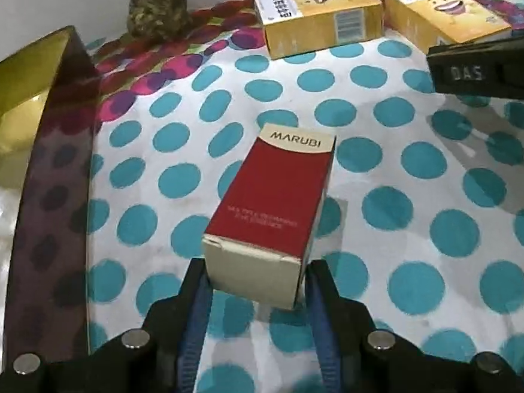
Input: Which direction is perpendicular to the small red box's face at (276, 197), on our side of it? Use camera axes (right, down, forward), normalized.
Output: [0.09, -0.61, -0.78]
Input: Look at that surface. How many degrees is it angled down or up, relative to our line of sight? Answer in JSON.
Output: {"direction": "up", "degrees": 38}
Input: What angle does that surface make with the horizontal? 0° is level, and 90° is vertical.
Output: 16°
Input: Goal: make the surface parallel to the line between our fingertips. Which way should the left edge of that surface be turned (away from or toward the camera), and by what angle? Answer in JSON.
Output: {"turn": "away", "degrees": 4}
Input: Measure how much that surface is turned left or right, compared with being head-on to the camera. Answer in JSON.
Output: {"direction": "right", "degrees": 9}
